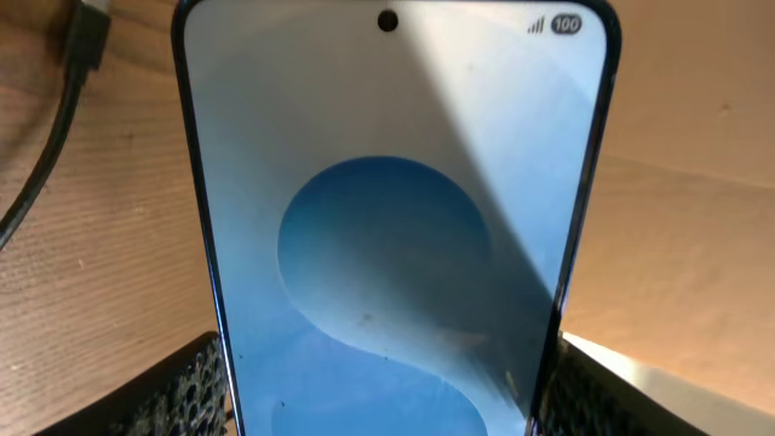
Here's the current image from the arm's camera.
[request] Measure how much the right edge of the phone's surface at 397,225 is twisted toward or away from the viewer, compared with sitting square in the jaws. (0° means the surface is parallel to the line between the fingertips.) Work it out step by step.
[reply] Normal (right, down, forward): x=-0.06, y=0.32, z=-0.94
Line between the fingertips: x=1.00, y=0.01, z=-0.01
Result: 3° toward the viewer
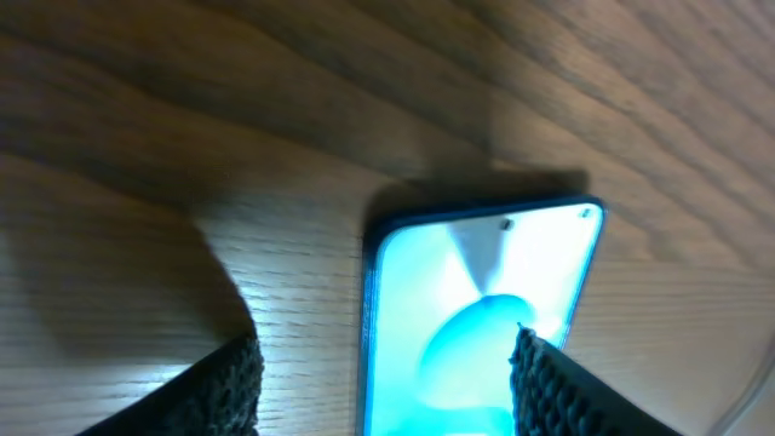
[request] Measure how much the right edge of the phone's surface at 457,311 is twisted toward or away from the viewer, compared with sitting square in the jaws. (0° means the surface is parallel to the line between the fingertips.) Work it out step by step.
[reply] Normal (right, down, forward): x=0.36, y=0.41, z=-0.84
Line between the fingertips: x=1.00, y=0.01, z=-0.01
Result: 22° away from the viewer
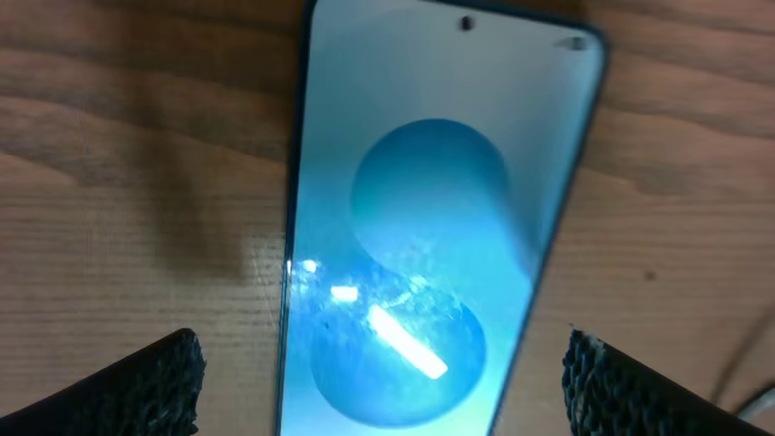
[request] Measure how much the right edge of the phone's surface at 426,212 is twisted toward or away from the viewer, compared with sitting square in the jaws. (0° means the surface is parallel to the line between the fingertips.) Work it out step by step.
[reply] Normal (right, down, forward): x=0.09, y=0.33, z=-0.94
Line between the fingertips: x=1.00, y=0.01, z=-0.01
Result: 6° away from the viewer
